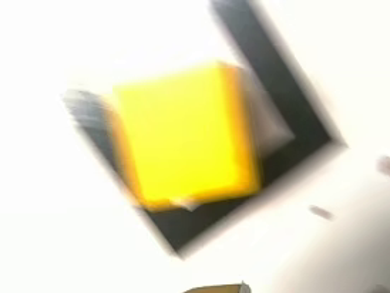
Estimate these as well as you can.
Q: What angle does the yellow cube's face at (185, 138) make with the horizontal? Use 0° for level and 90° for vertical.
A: 4°
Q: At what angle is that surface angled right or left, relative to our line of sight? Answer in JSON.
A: {"direction": "left", "degrees": 12}
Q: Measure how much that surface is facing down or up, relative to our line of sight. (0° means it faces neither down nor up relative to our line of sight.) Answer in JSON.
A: {"direction": "down", "degrees": 6}
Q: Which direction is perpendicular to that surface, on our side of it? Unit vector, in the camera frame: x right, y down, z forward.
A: [-0.19, 0.11, -0.98]
